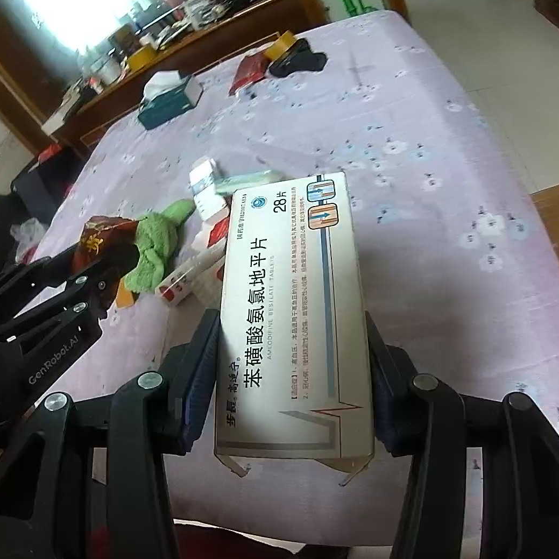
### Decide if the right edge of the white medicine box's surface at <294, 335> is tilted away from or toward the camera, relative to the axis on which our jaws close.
toward

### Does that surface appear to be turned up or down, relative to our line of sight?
up

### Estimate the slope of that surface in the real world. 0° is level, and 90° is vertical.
12°

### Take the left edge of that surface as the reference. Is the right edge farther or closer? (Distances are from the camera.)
closer

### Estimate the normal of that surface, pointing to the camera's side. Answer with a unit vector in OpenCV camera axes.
(-0.25, -0.45, -0.86)

